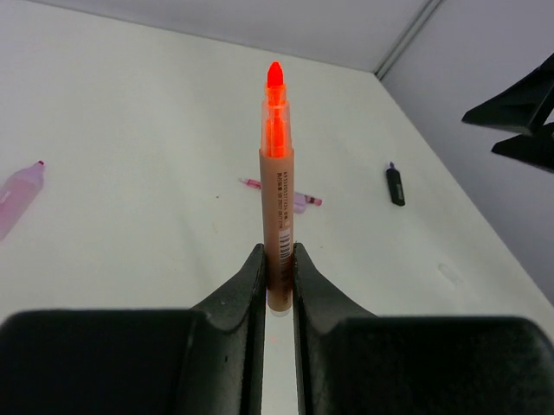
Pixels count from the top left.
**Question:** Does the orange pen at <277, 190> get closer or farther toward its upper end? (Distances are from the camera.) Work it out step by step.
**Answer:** Ends: upper <275, 61>; lower <280, 315>
Axis, lower to upper (right, down, forward): [-0.02, -0.84, -0.55]
Result: Closer.

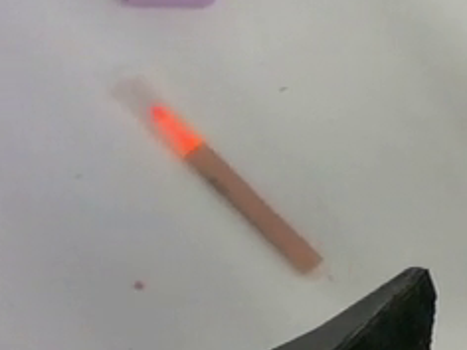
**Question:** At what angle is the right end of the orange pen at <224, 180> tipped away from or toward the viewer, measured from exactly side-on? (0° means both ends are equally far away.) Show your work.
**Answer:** Ends: right <316, 267>; left <124, 84>
Axis, left to right (right, down, forward): [0.68, 0.72, -0.10]
Result: 6° toward the viewer.

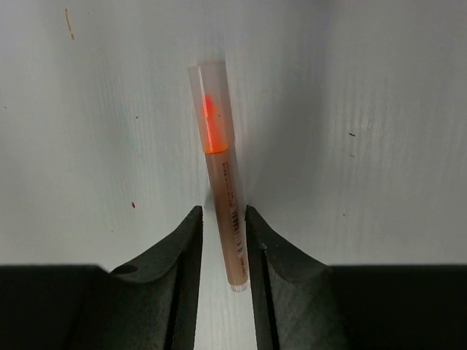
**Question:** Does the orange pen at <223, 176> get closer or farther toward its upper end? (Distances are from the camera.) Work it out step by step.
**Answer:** Ends: upper <204, 62>; lower <242, 290>
Axis, lower to upper (right, down, forward): [-0.15, -0.95, -0.29]
Result: Closer.

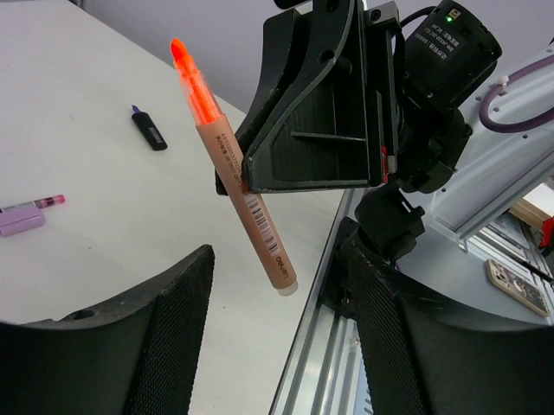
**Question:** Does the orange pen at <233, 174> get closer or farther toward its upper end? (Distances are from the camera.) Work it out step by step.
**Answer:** Ends: upper <173, 39>; lower <288, 294>
Axis, lower to upper (right, down, forward): [-0.35, -0.84, -0.42]
Result: Closer.

